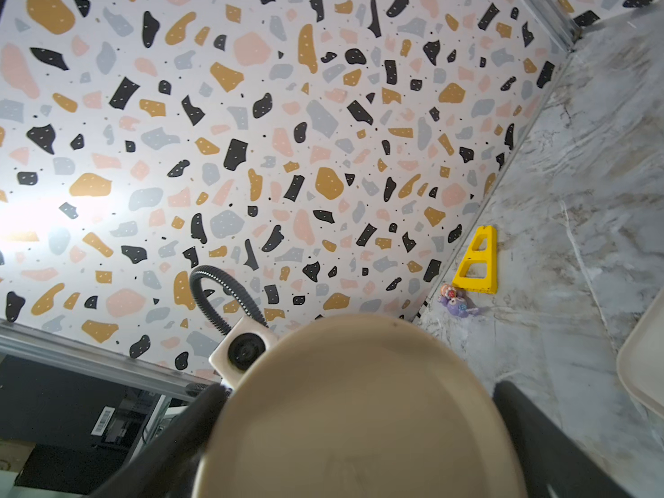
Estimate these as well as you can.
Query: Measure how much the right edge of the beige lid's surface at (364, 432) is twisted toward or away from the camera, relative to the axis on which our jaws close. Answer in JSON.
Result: {"direction": "none", "degrees": 0}
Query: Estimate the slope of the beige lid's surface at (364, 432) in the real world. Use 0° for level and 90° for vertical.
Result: 60°
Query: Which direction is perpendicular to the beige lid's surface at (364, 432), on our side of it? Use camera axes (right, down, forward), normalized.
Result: x=-0.08, y=-0.33, z=-0.94
